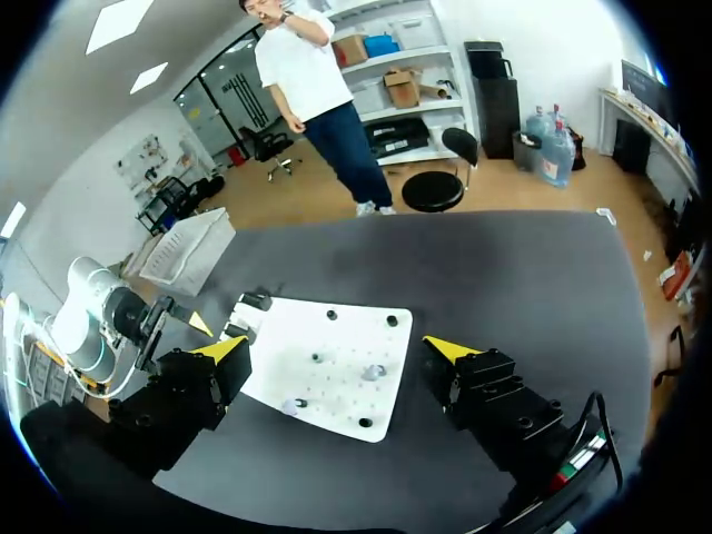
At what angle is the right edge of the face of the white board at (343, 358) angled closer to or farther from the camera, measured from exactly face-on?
Closer by 22°.
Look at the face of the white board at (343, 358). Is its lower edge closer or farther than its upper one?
Closer.
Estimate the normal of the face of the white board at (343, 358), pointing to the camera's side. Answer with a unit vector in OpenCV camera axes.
[-0.33, -0.61, -0.72]
